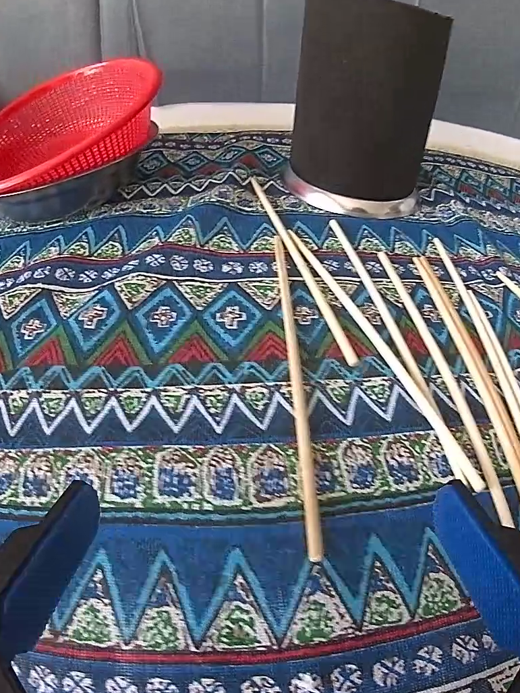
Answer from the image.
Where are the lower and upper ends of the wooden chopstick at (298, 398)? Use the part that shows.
(316, 561) and (277, 234)
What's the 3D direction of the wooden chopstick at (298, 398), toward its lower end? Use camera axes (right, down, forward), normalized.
(0.04, 0.74, -0.67)
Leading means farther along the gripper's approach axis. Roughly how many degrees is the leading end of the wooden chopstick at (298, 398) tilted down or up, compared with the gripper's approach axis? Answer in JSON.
{"direction": "up", "degrees": 36}
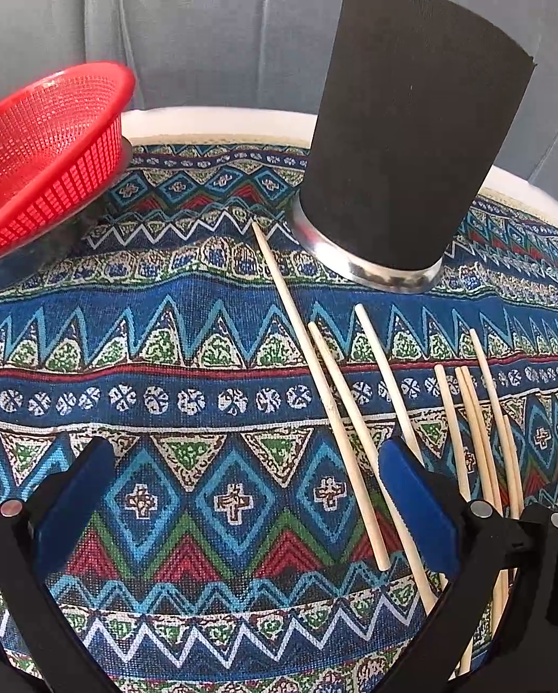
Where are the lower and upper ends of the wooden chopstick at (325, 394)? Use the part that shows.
(385, 570) and (251, 220)
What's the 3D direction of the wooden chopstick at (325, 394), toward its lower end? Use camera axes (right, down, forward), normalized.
(0.30, 0.84, -0.46)
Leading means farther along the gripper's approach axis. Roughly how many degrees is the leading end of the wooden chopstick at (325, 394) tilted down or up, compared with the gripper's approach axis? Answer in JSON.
{"direction": "up", "degrees": 44}
